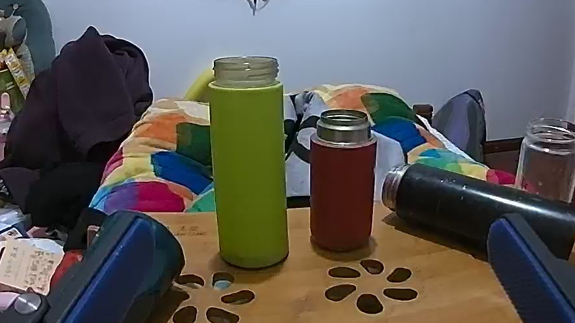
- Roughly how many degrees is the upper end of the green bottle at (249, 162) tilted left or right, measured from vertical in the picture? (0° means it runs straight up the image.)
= 1° left
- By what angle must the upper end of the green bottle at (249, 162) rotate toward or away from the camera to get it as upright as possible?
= turn it 1° toward the camera
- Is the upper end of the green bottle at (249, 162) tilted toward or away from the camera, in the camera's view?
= toward
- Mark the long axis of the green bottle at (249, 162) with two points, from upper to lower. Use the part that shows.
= (249, 56) and (254, 268)
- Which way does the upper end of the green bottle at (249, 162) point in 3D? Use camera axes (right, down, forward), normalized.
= (0.01, -0.95, -0.32)
